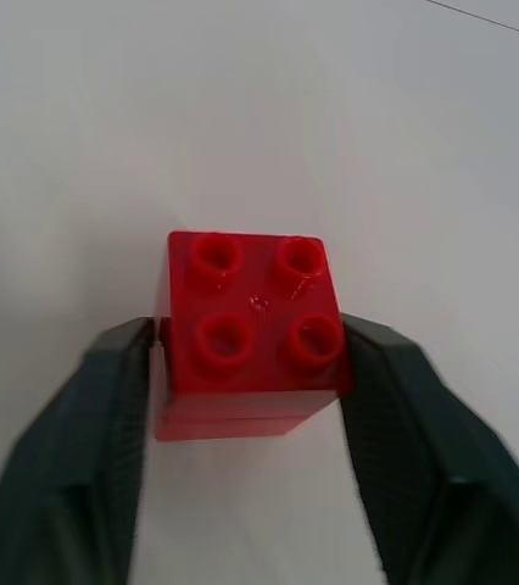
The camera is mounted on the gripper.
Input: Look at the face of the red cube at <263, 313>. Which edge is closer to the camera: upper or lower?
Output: The lower edge.
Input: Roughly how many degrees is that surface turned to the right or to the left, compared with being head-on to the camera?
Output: 15° to the right.
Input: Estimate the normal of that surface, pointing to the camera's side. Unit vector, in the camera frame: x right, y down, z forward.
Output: [0.23, -0.43, -0.87]
